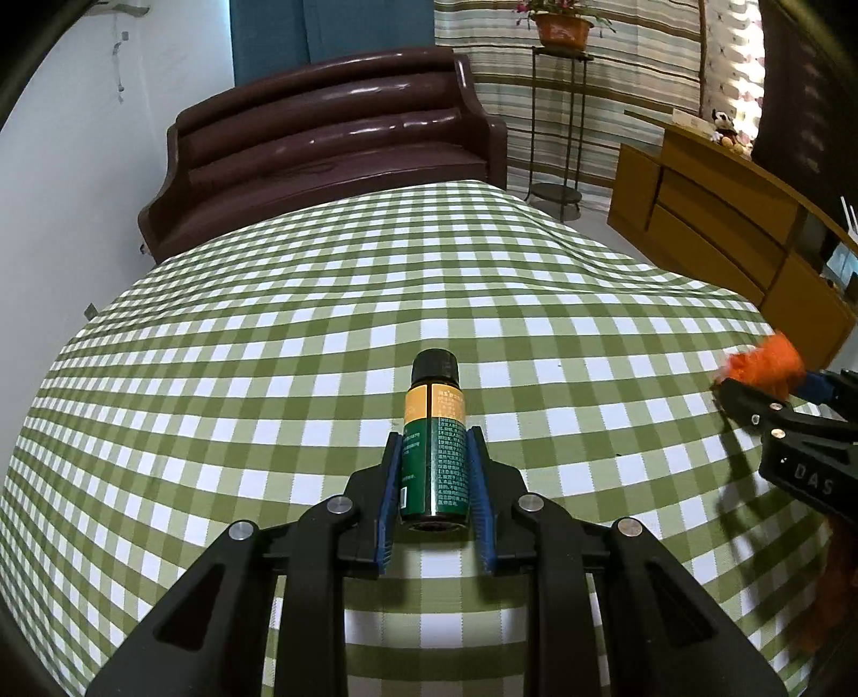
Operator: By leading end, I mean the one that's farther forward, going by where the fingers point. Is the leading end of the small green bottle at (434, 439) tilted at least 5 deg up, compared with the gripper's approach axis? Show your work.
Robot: Ends: upper (436, 348); lower (432, 530)
Axis, lower to upper (right, down, forward): x=0.03, y=-0.66, z=0.75
Fingers: x=0.00, y=-0.23, z=0.97
Result: yes
